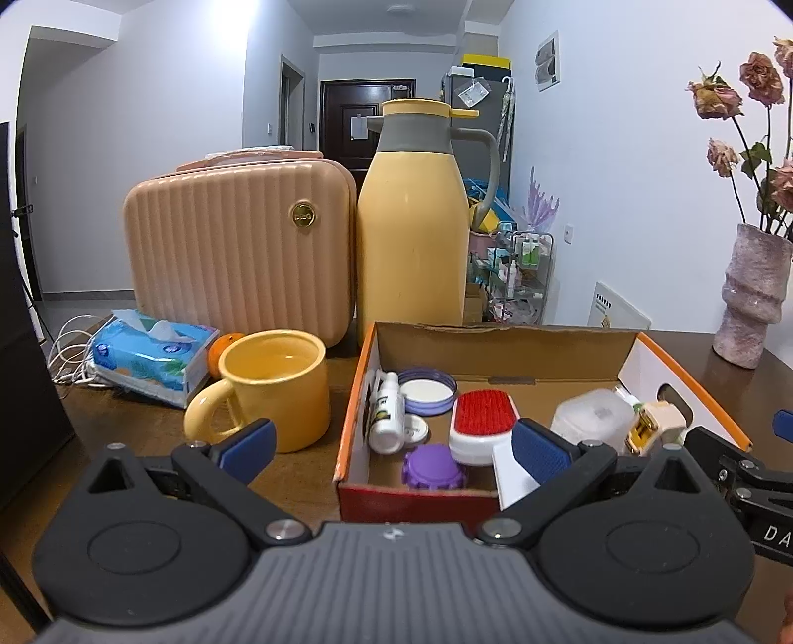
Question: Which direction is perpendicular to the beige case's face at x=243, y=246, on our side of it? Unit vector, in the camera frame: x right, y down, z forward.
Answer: x=0.02, y=0.40, z=-0.92

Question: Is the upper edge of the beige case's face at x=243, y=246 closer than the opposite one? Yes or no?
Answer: yes

